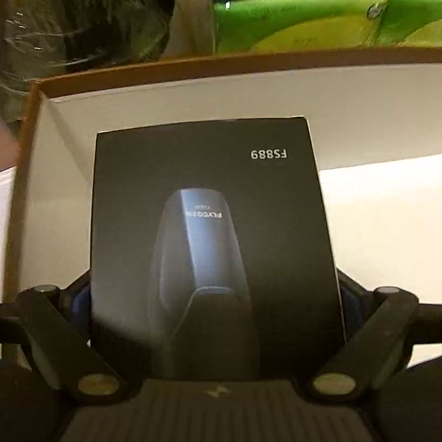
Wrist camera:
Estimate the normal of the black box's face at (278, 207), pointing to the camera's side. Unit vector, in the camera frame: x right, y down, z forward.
[0.01, -0.29, -0.96]
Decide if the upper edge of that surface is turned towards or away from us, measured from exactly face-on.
away
